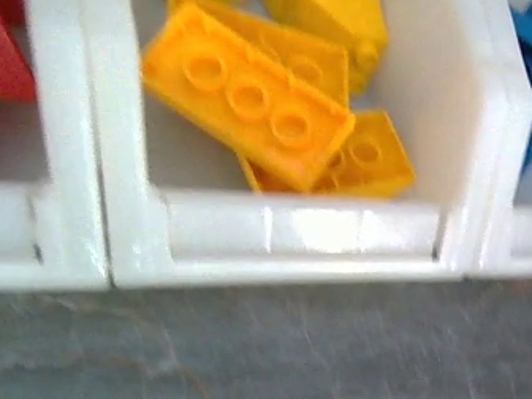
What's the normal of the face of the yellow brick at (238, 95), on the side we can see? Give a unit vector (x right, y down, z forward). (-0.01, -0.32, -0.95)
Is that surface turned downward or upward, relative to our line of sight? upward
